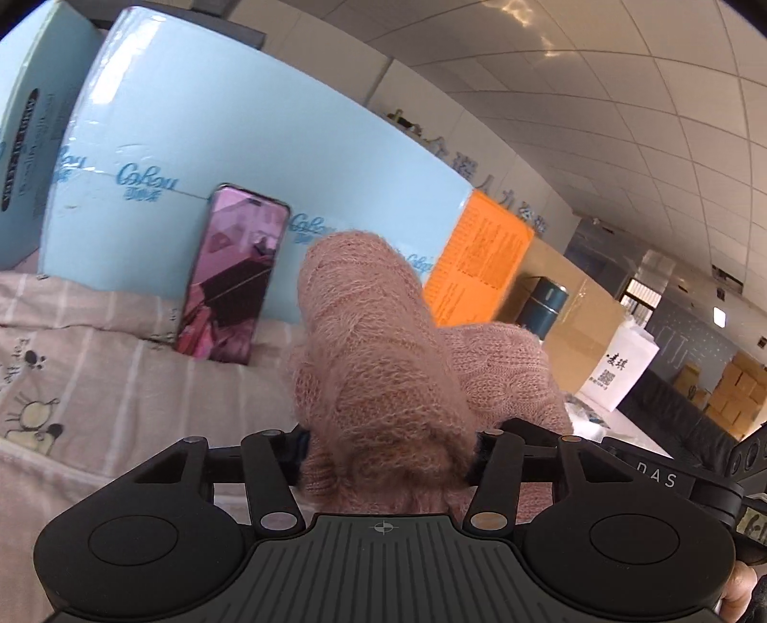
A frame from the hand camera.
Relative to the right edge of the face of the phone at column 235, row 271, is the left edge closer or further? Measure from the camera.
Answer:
closer
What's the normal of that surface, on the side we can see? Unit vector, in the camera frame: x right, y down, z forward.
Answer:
[0.60, 0.21, -0.77]
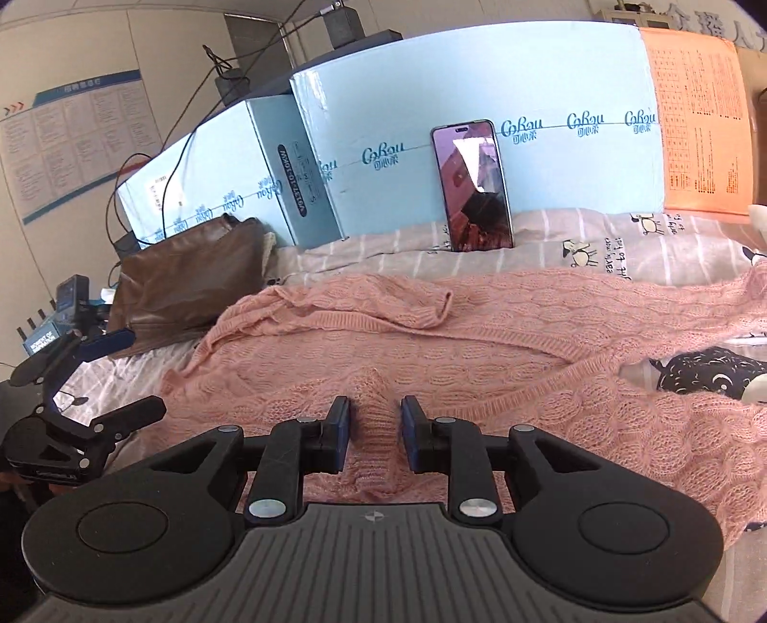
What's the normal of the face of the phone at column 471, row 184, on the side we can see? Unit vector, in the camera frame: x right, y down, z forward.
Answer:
[-0.30, 0.28, -0.91]
